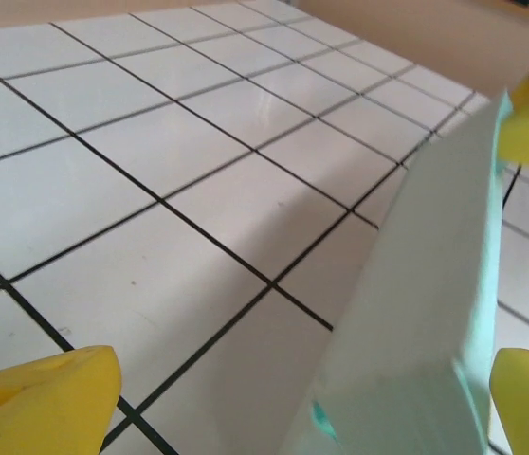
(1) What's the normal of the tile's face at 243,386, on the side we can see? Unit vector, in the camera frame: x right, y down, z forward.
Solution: x=0.15, y=-0.70, z=-0.70
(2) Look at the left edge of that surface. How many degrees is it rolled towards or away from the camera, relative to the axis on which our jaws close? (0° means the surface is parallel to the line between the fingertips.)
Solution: 13° towards
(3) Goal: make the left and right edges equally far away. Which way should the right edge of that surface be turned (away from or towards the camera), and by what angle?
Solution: turn it 6° towards the camera
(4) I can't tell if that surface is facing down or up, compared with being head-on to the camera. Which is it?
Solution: up
